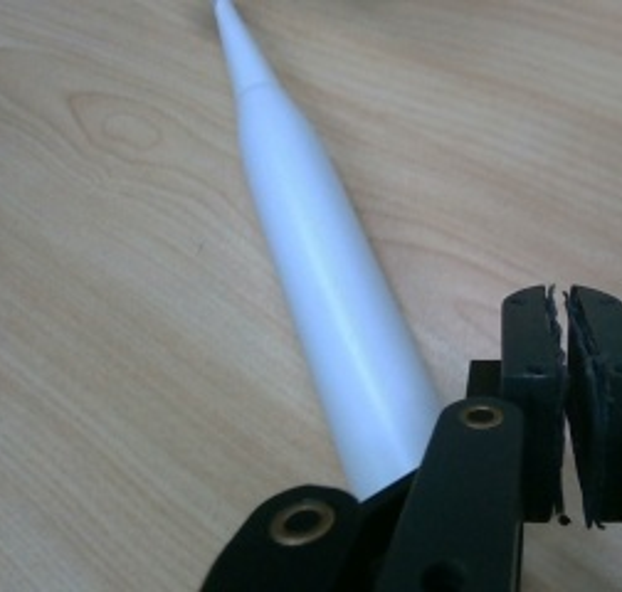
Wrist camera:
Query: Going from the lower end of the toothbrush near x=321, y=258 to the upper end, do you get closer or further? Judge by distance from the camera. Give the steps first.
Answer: Ends: upper x=222, y=0; lower x=406, y=479
Axis, lower to upper (right, down, forward): (-0.28, -0.81, 0.52)
Result: Further.
